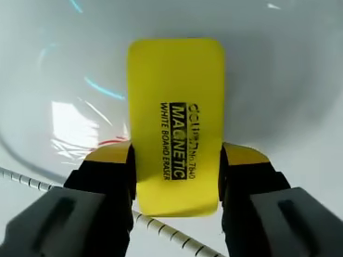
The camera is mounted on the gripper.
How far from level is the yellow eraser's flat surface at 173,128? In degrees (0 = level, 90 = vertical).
3°

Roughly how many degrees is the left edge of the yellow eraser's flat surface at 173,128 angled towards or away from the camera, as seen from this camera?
away by 1°

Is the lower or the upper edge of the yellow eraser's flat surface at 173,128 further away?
lower

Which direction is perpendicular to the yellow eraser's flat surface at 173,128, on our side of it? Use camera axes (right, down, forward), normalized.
x=-0.03, y=0.29, z=-0.96

